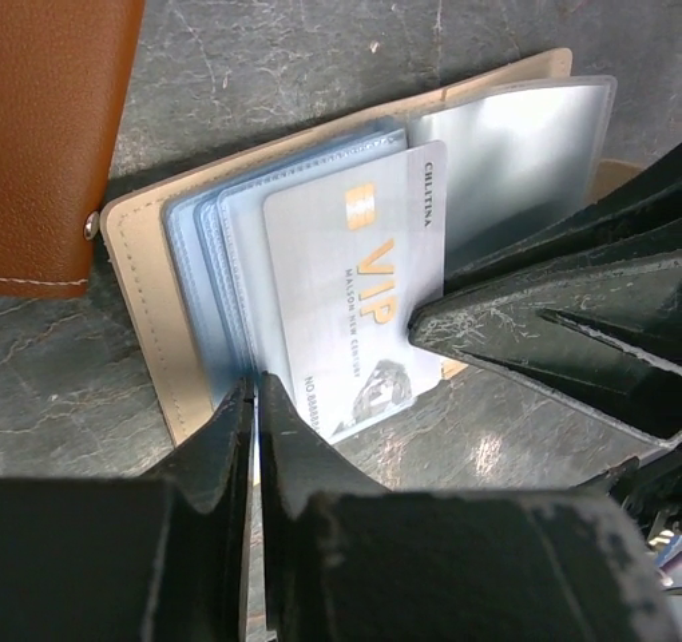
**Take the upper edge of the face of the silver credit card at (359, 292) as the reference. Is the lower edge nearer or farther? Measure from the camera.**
Farther

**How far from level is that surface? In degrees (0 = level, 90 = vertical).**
5 degrees

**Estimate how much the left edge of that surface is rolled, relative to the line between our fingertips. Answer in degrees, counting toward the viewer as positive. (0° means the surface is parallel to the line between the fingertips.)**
25

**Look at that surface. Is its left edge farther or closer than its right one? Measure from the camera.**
Closer

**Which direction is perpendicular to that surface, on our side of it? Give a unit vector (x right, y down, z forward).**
(0.54, 0.42, -0.72)

